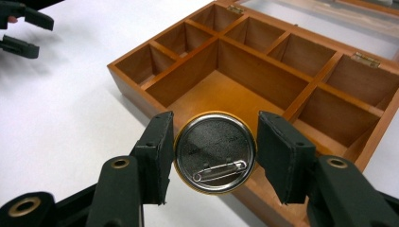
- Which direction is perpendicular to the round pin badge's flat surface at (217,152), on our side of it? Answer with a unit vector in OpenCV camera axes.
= (-0.03, -0.08, -1.00)
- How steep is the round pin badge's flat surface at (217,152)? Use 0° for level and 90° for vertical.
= 31 degrees
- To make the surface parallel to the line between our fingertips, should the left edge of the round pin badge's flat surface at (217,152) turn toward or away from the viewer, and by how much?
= Turn it 3 degrees toward the viewer
